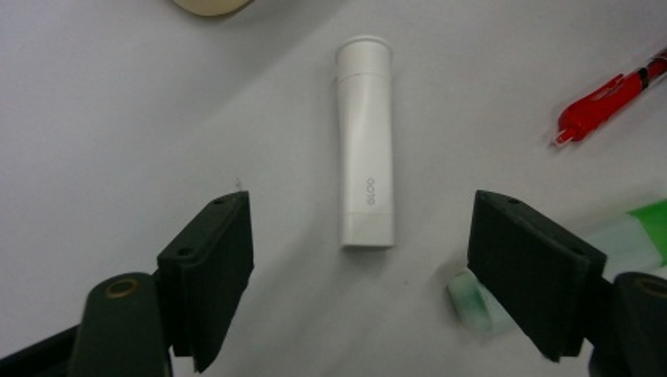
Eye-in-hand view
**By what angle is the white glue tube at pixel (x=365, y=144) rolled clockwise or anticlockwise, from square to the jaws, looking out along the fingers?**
0°

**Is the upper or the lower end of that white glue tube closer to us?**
Lower

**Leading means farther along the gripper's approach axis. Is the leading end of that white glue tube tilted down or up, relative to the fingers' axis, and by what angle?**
Up by 56°

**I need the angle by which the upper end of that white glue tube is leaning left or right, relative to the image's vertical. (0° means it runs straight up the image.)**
Left by 2°

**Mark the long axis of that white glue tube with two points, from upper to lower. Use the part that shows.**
(x=362, y=36) and (x=369, y=246)

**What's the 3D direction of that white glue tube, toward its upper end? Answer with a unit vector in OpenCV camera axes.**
[0.00, -0.96, 0.29]

